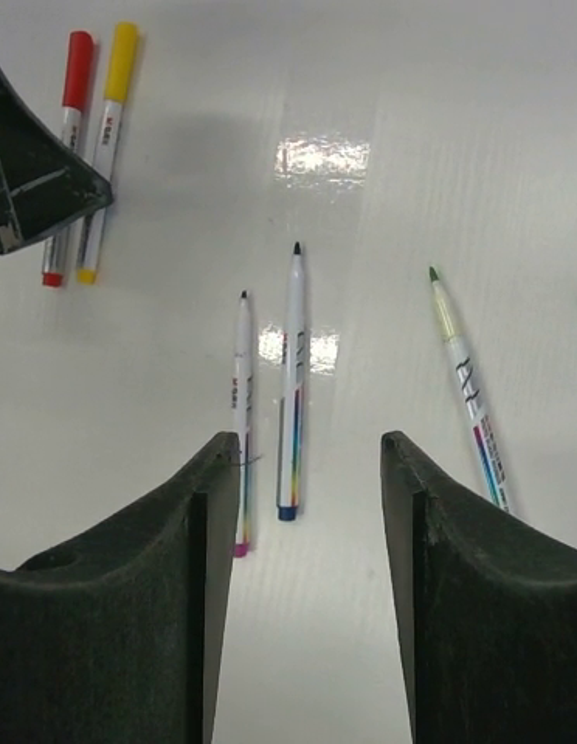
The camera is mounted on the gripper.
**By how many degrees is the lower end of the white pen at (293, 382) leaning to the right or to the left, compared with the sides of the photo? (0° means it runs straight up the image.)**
3 degrees to the left

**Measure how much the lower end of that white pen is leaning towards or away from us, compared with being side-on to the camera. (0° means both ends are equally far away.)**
1 degree towards us

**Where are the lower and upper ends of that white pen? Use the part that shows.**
(287, 520) and (300, 244)

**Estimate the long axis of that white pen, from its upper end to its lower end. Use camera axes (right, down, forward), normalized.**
[-0.05, 1.00, -0.04]

